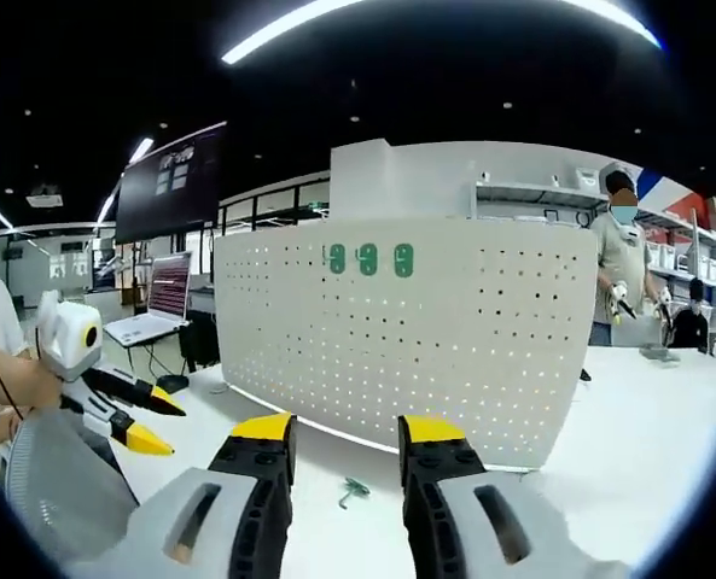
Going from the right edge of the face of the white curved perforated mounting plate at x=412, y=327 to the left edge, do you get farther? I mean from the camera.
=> Yes
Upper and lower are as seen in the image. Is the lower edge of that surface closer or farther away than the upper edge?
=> Farther away
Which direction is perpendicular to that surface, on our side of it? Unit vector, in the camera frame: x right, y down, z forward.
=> (-0.44, 0.09, -0.89)
